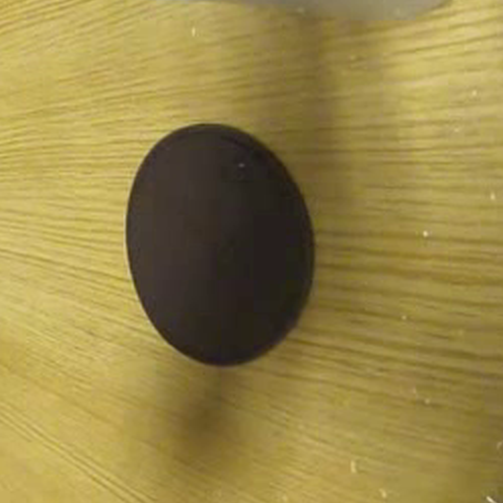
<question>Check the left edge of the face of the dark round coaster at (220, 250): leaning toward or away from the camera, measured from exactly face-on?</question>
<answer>Away from the camera</answer>
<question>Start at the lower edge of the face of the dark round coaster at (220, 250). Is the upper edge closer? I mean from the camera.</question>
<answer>Yes</answer>
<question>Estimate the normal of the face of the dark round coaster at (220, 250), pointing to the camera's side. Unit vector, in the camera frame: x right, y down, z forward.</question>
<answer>x=-0.57, y=0.14, z=-0.81</answer>
